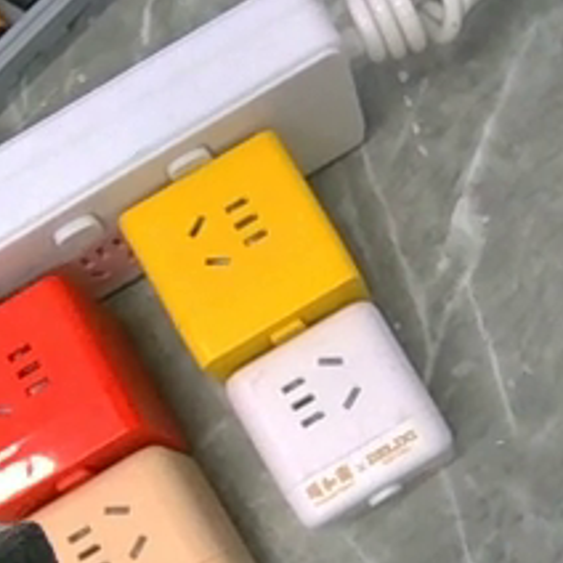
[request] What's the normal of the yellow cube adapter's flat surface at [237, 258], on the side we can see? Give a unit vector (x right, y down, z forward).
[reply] (-0.17, -0.25, -0.95)
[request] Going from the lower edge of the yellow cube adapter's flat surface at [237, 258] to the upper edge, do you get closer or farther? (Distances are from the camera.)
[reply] farther
